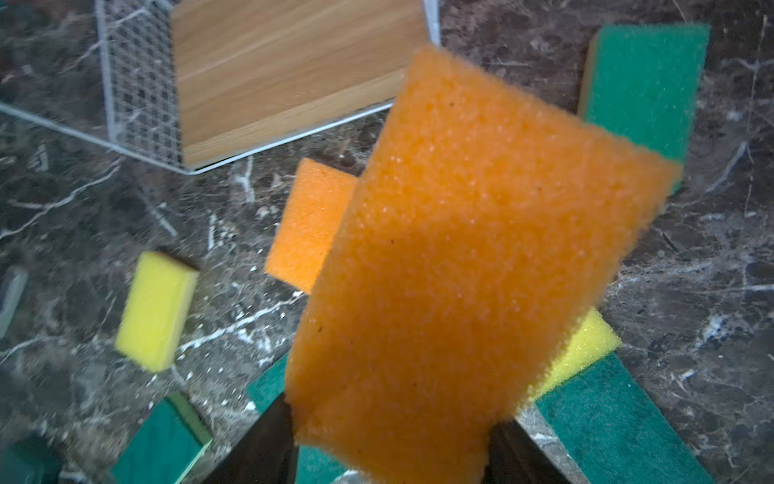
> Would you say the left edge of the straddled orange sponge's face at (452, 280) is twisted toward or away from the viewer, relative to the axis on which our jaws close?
away
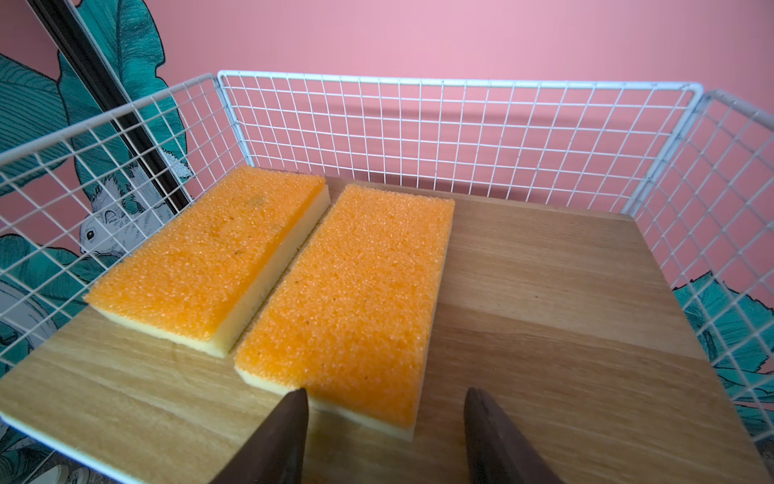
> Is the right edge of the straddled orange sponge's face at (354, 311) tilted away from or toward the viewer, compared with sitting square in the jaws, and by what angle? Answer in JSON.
{"direction": "toward", "degrees": 2}
